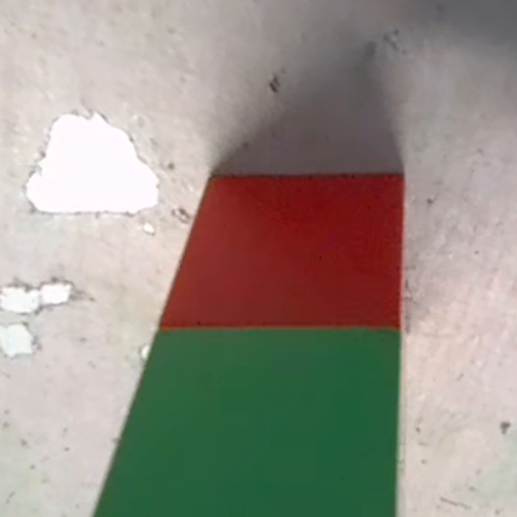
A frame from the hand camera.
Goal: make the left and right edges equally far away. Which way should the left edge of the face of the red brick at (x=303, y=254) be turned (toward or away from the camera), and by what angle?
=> Turn it toward the camera by 3°.
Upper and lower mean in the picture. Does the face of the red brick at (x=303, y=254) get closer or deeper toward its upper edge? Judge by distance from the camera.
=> Deeper.
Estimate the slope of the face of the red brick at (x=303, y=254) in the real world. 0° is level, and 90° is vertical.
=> 88°.
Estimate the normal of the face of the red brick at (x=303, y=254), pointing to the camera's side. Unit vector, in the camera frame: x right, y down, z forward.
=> (-0.05, -0.85, -0.52)
